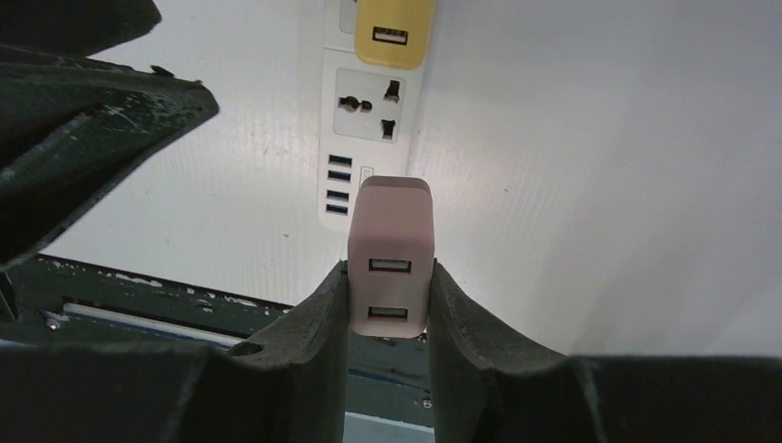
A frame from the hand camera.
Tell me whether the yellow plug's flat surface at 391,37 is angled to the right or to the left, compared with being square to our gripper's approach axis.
Left.
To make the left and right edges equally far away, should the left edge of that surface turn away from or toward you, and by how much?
Turn it 9° toward me.
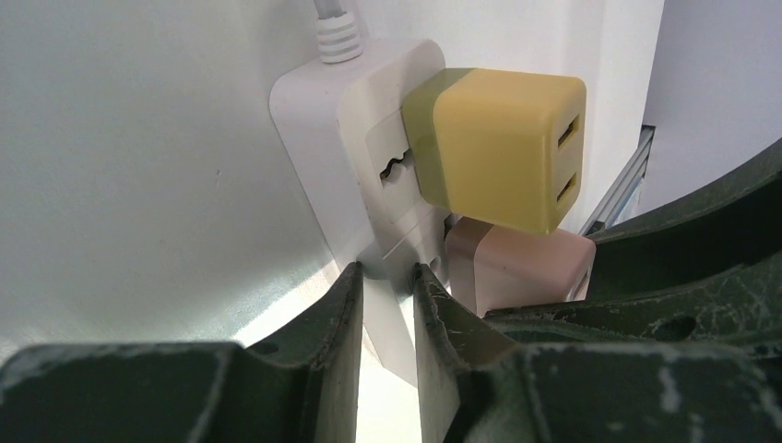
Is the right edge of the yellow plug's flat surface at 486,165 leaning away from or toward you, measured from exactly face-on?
Toward.
